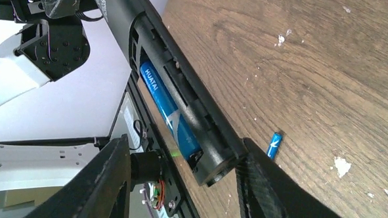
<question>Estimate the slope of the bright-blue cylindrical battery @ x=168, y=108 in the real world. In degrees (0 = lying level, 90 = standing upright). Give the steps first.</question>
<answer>Ends: lower x=195, y=156; upper x=143, y=63
Axis, upper to lower (right, down, forward): x=0.48, y=0.76, z=-0.45
Up: x=-0.81, y=-0.01, z=-0.58
Result: 8 degrees.</answer>
